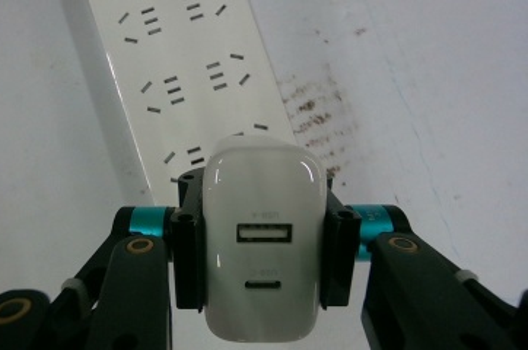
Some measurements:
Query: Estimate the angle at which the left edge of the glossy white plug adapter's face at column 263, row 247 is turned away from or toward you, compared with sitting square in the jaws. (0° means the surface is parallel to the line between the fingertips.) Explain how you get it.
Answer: Normal (right, down, forward): (0.12, 0.18, -0.98)
Line between the fingertips: (0.99, 0.01, 0.15)
Result: 1° away.
